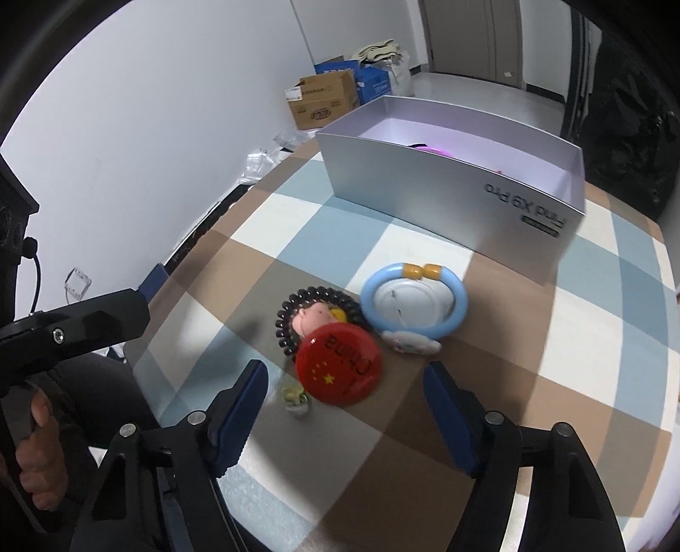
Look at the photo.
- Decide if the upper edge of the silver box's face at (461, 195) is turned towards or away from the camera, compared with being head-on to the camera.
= Towards
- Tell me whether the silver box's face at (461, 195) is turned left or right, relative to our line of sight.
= Left
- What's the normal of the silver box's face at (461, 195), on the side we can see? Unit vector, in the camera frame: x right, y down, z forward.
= (-0.62, 0.71, -0.33)
